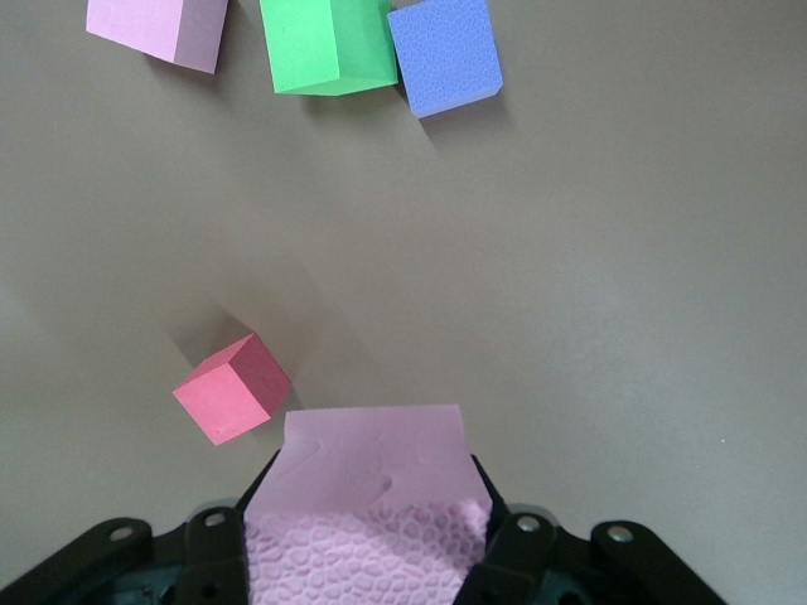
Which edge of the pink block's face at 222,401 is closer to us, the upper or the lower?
upper

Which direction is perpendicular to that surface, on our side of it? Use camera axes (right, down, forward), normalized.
(-0.06, 0.32, -0.94)

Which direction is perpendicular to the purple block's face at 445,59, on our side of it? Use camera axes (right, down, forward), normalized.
(-0.10, 0.33, -0.94)

